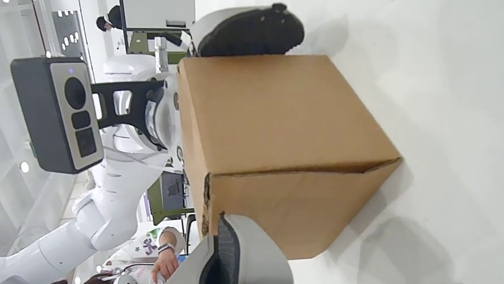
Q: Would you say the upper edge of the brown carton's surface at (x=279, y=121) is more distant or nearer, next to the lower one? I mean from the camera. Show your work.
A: Normal (right, down, forward): x=0.09, y=-0.75, z=-0.66
Result: more distant
